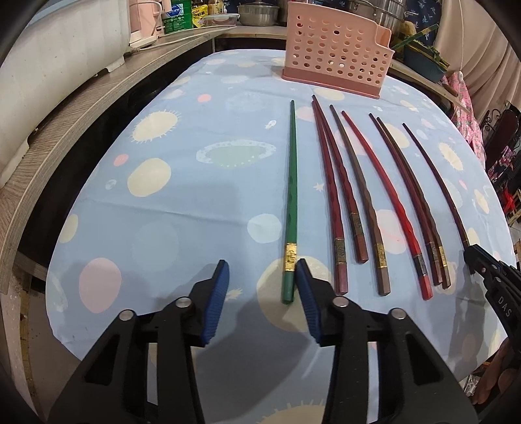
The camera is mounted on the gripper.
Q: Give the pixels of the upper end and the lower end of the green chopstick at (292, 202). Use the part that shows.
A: (292, 100) and (286, 304)
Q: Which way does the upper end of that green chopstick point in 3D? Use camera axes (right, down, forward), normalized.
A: (0.11, -0.85, 0.52)
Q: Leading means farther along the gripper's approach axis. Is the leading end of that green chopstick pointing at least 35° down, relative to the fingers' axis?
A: no
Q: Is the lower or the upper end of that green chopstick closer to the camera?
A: lower
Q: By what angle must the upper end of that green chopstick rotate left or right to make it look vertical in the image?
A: turn it 2° left
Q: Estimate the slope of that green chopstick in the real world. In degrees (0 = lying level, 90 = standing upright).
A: 0°
